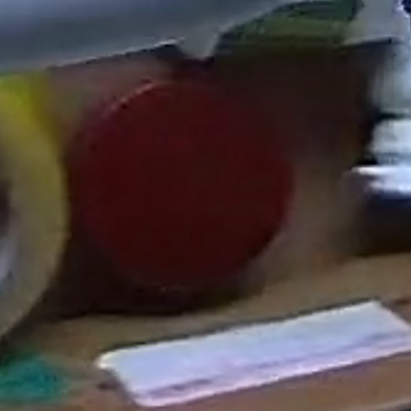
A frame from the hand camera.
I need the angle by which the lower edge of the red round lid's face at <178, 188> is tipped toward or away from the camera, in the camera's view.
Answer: away by 4 degrees
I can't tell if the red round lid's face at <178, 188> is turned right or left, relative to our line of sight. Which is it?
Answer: right
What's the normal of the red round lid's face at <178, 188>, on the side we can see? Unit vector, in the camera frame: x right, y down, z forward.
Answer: [0.29, 0.08, -0.95]
